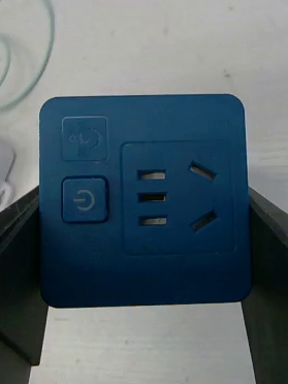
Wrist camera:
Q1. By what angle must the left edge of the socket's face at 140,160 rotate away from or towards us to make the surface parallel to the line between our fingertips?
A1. turn it 1° away from us

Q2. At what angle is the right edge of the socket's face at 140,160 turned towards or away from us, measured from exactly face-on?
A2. 0°

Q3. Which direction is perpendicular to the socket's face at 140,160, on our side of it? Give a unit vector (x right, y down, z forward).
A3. x=0.00, y=-0.02, z=-1.00

